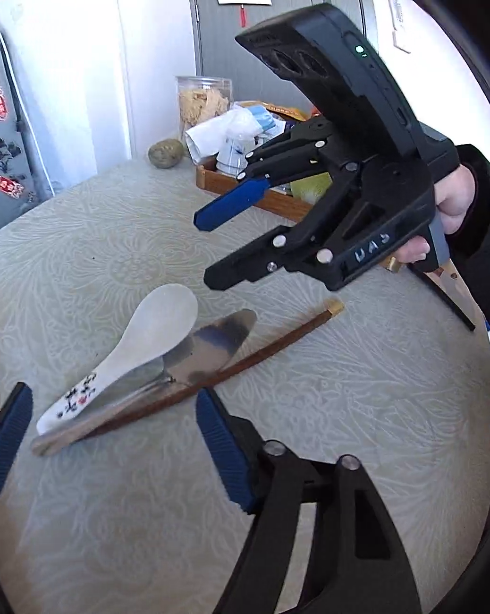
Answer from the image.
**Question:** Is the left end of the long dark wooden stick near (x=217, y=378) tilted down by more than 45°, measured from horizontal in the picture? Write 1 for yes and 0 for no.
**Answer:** 0

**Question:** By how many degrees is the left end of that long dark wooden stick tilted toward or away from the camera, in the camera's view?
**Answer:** 29° toward

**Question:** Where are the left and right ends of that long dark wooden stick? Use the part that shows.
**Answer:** (x=82, y=435) and (x=343, y=304)

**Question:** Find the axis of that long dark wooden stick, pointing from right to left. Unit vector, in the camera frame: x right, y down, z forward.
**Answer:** [-0.77, 0.34, -0.53]

